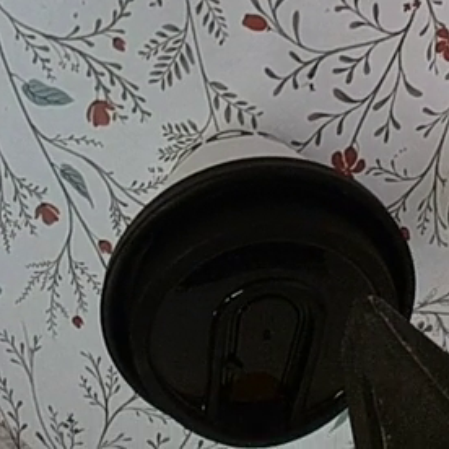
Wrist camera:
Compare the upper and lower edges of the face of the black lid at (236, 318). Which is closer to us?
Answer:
the upper edge
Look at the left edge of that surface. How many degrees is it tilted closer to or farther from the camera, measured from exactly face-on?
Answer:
6° closer to the camera
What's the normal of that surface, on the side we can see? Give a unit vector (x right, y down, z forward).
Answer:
x=0.07, y=0.33, z=-0.94
